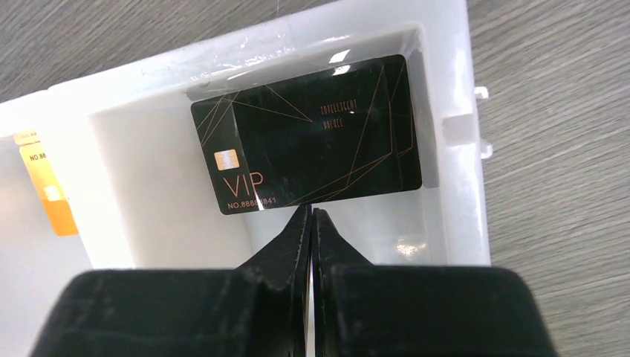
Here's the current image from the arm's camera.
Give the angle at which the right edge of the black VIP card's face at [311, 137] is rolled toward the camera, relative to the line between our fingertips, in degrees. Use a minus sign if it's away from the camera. 12
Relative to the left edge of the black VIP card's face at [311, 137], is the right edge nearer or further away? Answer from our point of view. nearer
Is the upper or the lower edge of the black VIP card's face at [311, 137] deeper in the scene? lower
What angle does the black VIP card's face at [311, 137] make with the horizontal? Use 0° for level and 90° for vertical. 2 deg
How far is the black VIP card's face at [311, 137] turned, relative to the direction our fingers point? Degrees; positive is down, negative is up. -33
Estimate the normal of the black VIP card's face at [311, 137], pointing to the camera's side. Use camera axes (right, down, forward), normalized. (-0.21, 0.29, -0.93)
